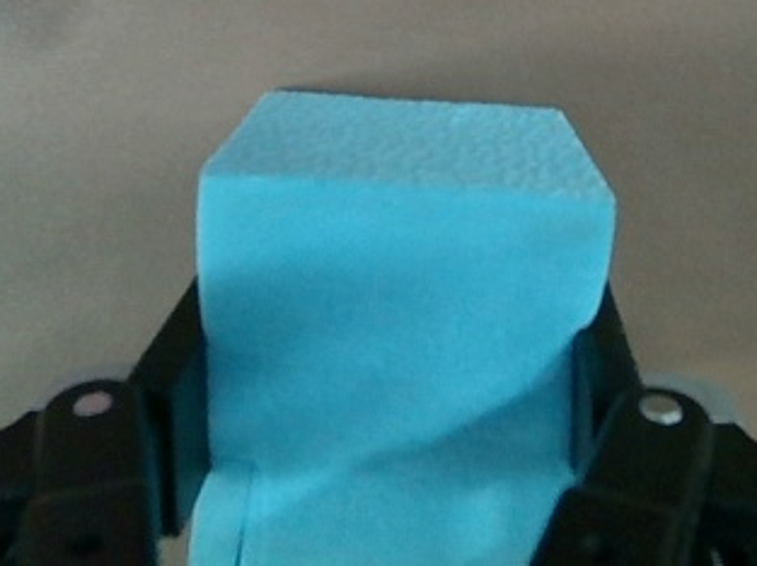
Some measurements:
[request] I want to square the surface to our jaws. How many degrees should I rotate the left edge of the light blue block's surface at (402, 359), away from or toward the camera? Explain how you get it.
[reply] Normal (right, down, forward): x=-0.04, y=0.40, z=-0.92
Line between the fingertips: x=1.00, y=0.00, z=-0.09
Result: turn it away from the camera by 2°
